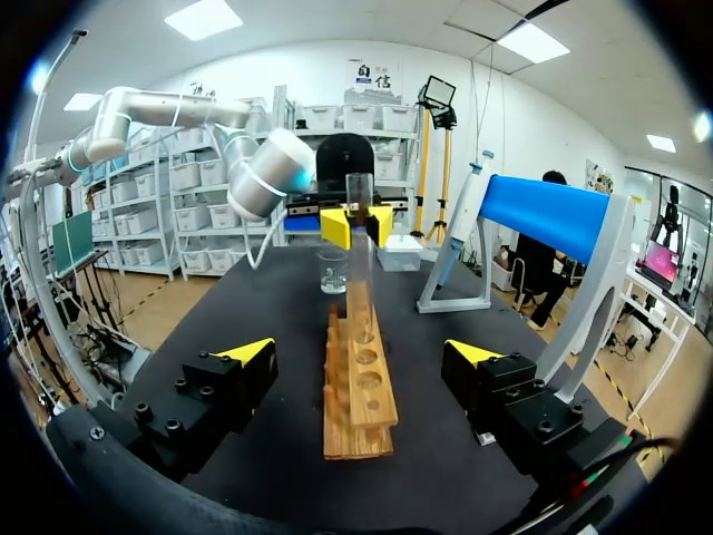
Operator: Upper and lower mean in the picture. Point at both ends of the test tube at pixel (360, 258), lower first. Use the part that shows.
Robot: (361, 343) and (358, 173)
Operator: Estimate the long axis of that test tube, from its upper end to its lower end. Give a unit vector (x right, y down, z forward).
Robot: x=0.02, y=0.89, z=0.45
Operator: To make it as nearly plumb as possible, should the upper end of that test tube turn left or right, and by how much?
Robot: Turn it 2° right.
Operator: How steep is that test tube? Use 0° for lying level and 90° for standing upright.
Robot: 85°.
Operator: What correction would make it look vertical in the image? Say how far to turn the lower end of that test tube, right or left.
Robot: Turn it 1° left.
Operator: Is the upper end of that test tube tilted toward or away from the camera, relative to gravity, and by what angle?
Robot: 4° toward.
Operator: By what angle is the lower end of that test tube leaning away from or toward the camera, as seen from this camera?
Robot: 28° away.
